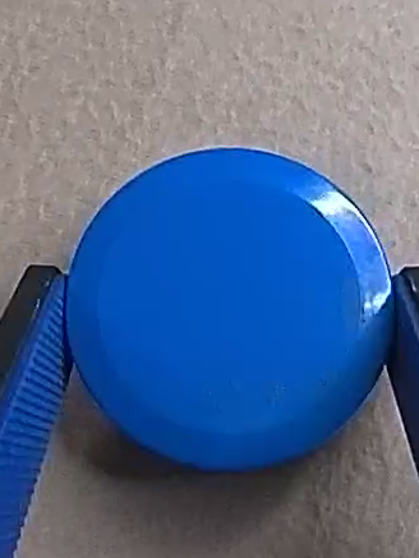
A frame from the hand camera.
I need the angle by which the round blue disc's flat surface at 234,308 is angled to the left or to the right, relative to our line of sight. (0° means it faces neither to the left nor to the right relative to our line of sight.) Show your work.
Normal (right, down, forward): (-0.08, -0.08, -0.99)
Result: 3° left.
